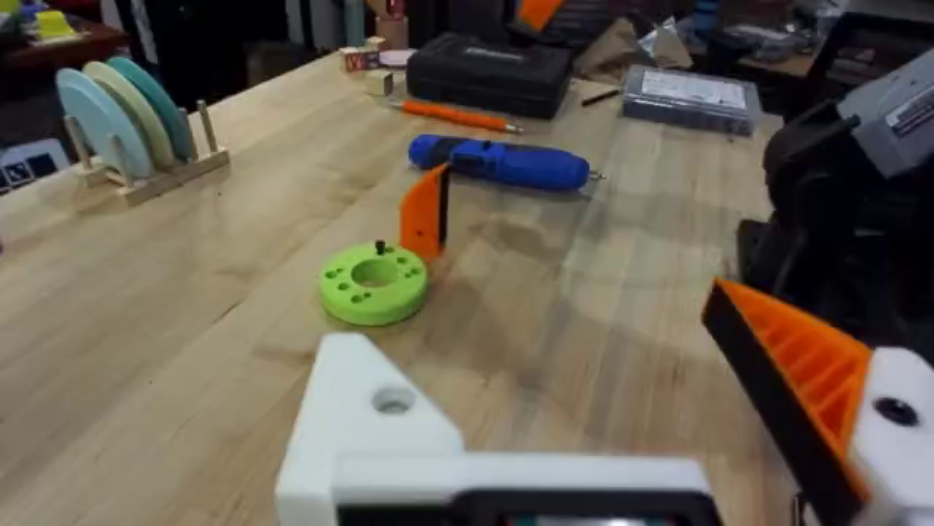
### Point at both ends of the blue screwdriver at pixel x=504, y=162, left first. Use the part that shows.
x=409, y=145 and x=601, y=179

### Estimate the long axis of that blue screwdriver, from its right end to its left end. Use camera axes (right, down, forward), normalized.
(-0.95, -0.21, 0.22)

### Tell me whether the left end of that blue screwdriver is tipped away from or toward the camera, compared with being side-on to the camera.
Away from the camera

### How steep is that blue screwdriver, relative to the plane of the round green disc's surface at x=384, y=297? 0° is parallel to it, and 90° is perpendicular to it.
1 deg

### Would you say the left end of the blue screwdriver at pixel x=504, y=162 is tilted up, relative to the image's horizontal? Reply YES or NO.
YES

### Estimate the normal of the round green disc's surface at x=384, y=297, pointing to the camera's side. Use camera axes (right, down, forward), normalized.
(0.06, -0.79, -0.61)

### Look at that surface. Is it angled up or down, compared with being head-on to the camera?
Up

